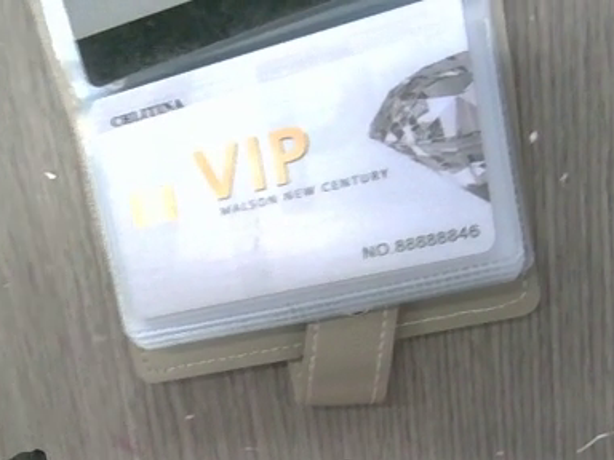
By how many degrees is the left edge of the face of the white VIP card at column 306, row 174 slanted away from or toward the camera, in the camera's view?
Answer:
away by 6 degrees
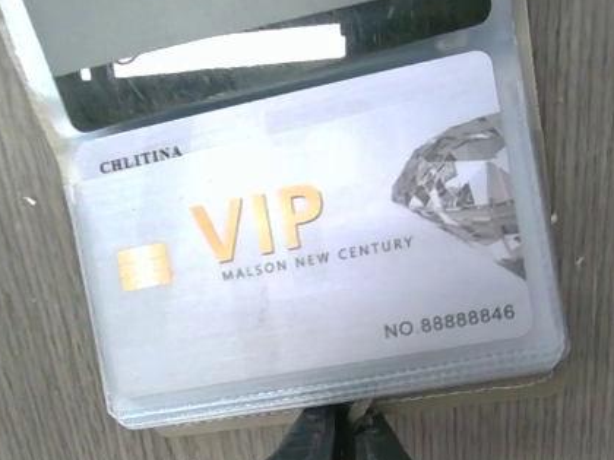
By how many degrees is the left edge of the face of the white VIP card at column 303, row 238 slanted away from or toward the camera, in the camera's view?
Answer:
away by 12 degrees
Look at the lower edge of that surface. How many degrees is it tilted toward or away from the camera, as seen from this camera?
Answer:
toward by 1 degree
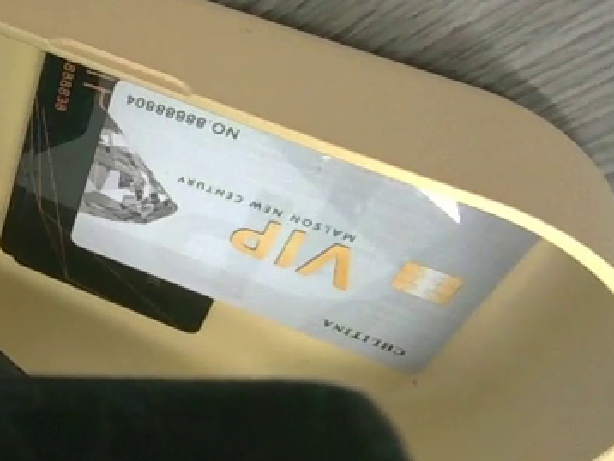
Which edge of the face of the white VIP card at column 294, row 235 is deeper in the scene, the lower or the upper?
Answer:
lower
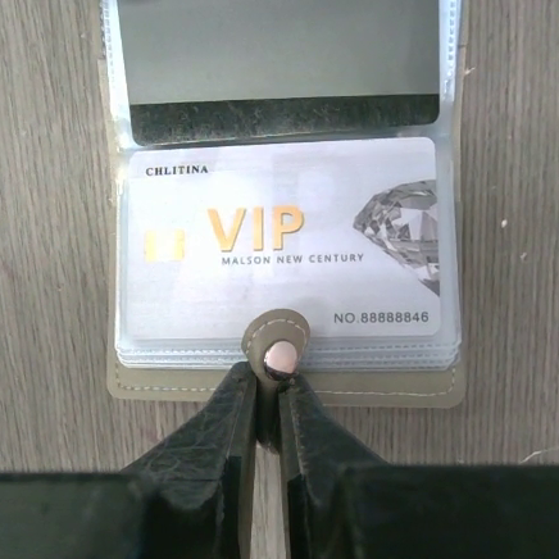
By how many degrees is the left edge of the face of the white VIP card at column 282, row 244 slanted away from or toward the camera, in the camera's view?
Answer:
away by 6 degrees
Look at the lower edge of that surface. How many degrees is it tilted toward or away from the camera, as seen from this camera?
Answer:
toward by 6 degrees
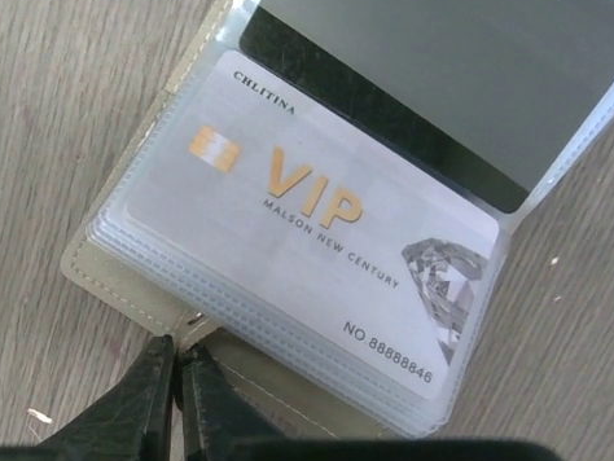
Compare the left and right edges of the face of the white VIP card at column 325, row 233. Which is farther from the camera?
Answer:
right
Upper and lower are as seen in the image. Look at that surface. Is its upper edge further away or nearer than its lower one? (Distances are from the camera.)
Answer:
further away
